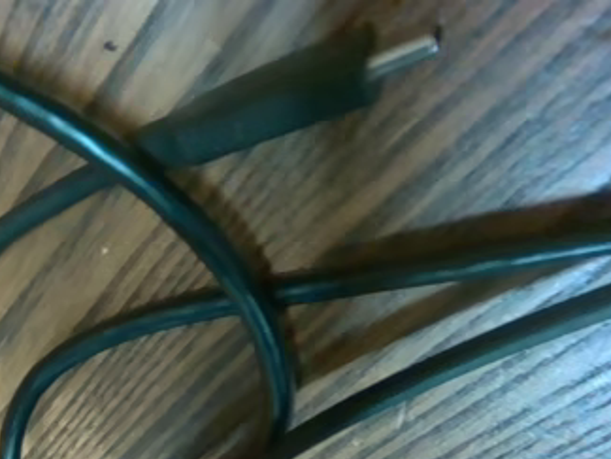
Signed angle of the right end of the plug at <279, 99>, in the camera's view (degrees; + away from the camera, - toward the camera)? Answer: -14
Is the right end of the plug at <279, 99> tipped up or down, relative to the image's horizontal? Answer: Up.
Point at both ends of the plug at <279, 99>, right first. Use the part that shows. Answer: <439, 37> and <139, 154>
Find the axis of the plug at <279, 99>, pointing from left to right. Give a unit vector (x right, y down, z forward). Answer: (0.94, -0.25, -0.25)
